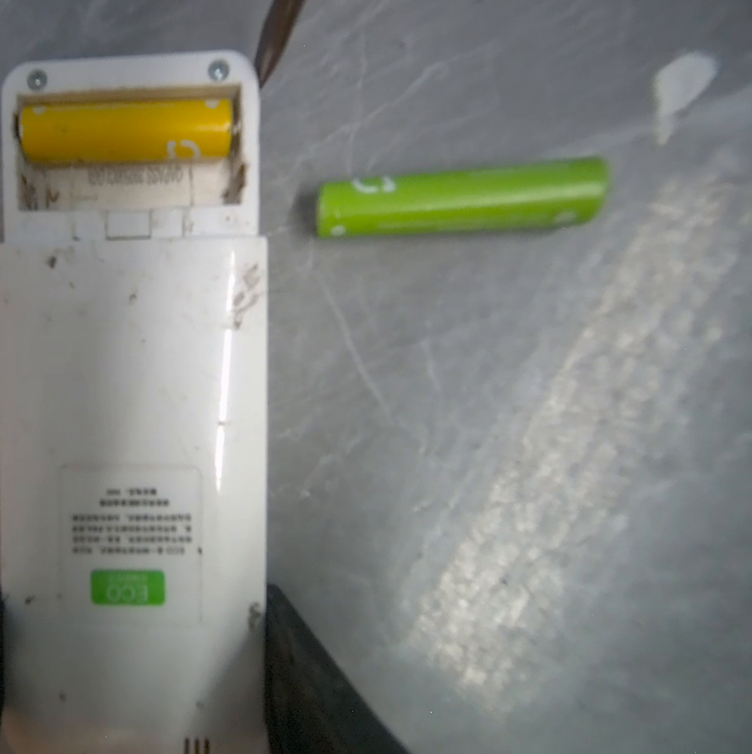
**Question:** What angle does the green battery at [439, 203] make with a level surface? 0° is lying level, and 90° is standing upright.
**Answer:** 3 deg.

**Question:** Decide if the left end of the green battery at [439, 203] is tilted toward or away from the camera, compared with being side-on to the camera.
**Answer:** Toward.

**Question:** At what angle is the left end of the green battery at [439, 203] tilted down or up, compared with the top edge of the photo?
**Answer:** Down by 4 deg.

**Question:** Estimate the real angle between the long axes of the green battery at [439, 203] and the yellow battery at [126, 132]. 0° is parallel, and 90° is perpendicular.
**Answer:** 13 deg.

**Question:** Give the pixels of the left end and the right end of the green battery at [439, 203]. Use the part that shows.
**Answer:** [316, 212] and [607, 191]

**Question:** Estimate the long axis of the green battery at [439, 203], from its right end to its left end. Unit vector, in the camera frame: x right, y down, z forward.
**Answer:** [-0.98, -0.04, -0.21]

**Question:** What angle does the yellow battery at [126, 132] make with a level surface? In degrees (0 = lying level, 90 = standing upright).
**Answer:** 16 deg.

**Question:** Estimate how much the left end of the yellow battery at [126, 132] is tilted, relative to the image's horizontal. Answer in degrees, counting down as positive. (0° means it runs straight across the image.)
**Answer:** 2

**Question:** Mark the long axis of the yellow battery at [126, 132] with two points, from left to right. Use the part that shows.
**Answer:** [19, 135] and [232, 129]

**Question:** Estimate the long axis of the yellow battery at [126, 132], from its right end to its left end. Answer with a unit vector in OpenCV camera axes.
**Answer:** [-0.91, -0.02, -0.42]

